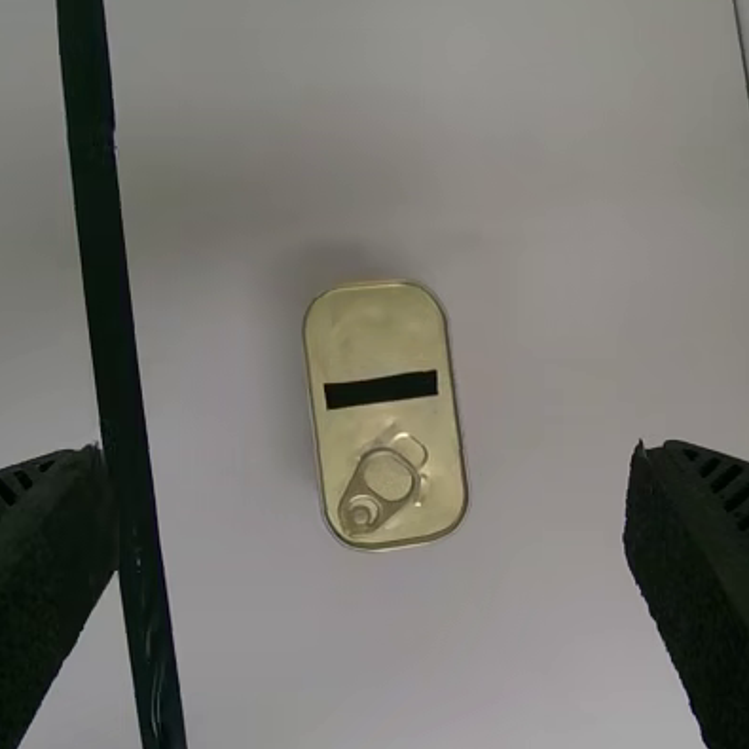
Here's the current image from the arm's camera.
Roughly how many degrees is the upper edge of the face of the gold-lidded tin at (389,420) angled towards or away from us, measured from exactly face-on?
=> 4 degrees away
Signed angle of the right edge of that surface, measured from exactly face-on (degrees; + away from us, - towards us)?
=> 4
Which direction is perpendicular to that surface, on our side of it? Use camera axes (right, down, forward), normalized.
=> [0.05, -0.13, -0.99]
